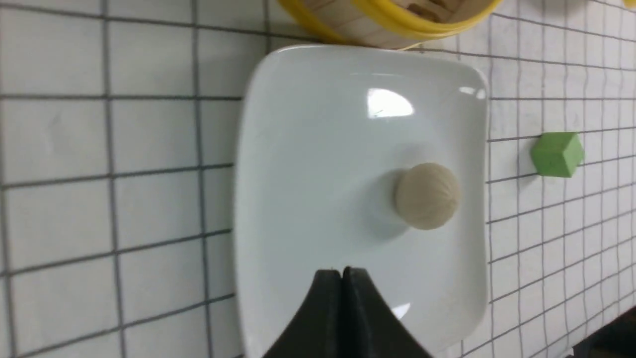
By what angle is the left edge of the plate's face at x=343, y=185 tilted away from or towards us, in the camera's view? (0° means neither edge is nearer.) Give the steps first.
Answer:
Normal (right, down, forward): x=0.57, y=0.05, z=-0.82
Result: Towards by 38°.
